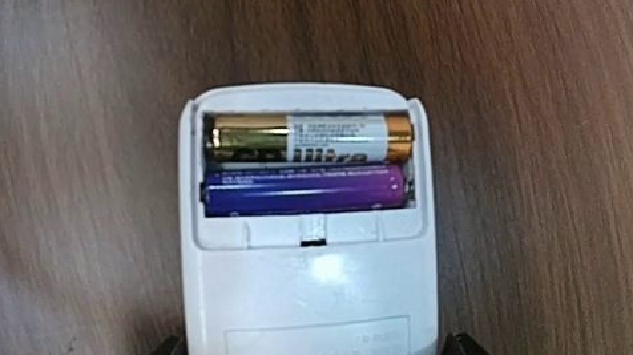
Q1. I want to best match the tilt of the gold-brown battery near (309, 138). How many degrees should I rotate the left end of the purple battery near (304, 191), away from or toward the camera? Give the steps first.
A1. Ends: left (202, 195); right (406, 185)
Axis, right to left (right, down, forward): x=-0.99, y=0.05, z=-0.14
Other ends: left (205, 139); right (413, 137)
Other axis, right to left: x=-0.99, y=0.02, z=-0.13
Result: Turn it away from the camera by 1 degree.

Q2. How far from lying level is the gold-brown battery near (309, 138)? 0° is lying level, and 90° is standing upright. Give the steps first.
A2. Ends: right (413, 137); left (205, 139)
Axis, left to right (right, down, forward): x=0.99, y=-0.02, z=0.13
Up: x=0.17, y=-0.05, z=-0.98
Result: 2 degrees.

